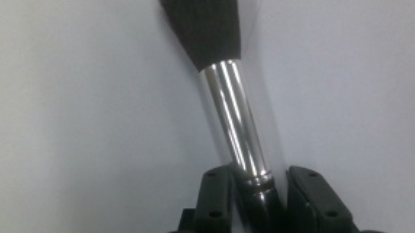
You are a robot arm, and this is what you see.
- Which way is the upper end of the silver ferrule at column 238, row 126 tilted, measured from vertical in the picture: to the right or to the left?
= Left.
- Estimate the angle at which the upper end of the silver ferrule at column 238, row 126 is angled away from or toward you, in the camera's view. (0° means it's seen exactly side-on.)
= Away by 6 degrees.
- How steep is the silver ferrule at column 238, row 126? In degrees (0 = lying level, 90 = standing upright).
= 1 degree.
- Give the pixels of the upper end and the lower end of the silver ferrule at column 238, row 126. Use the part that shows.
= column 218, row 62 and column 257, row 186
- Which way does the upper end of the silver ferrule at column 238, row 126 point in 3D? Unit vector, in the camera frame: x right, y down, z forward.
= [-0.30, -0.94, 0.15]
